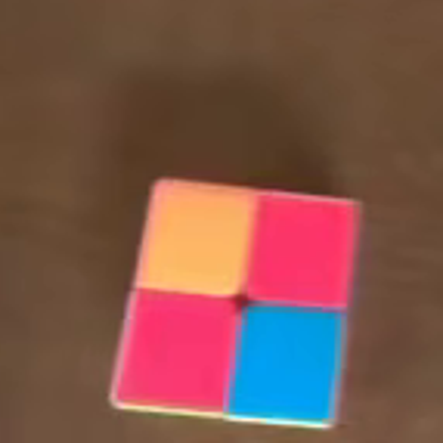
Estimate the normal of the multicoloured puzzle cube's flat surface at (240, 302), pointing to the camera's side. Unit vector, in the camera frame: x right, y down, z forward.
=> x=-0.09, y=-0.11, z=-0.99
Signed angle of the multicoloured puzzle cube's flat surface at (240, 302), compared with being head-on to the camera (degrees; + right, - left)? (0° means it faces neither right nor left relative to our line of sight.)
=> -4
